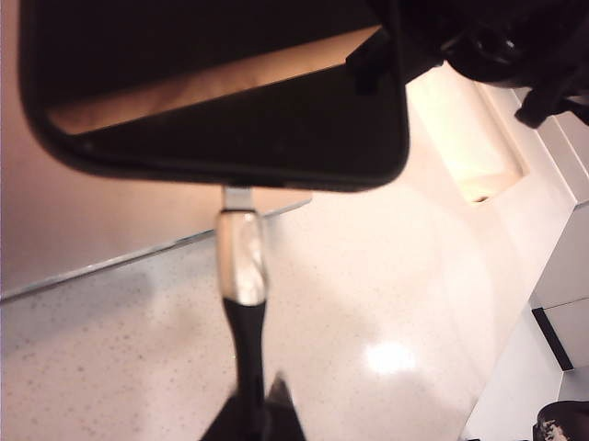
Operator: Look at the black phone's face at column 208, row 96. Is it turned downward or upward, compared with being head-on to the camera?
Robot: Upward
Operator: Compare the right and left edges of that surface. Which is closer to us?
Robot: The left edge
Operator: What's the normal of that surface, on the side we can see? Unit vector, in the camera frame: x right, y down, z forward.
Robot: (0.42, -0.15, -0.89)
